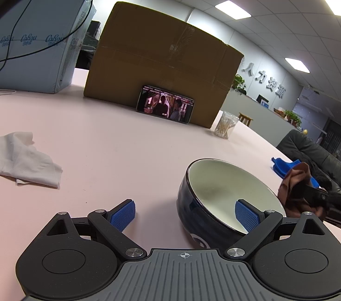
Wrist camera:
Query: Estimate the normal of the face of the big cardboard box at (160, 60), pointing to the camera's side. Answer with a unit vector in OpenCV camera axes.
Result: (0.25, 0.48, -0.84)
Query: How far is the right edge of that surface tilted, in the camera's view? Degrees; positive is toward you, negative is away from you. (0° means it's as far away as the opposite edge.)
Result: -11
